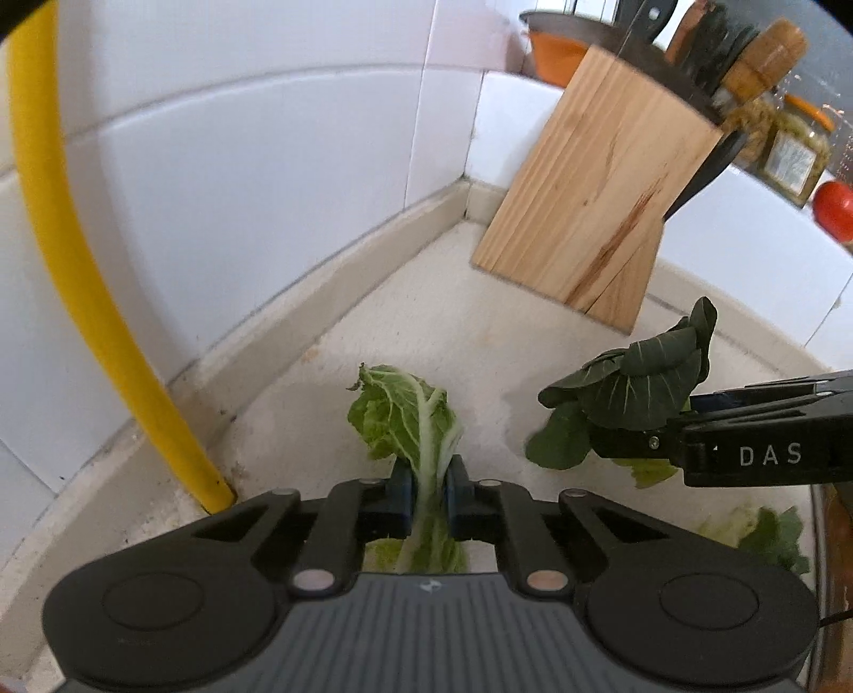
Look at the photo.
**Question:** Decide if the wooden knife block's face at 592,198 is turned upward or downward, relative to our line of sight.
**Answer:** Downward

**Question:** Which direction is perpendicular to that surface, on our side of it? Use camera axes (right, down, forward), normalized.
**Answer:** (-0.44, 0.58, -0.69)

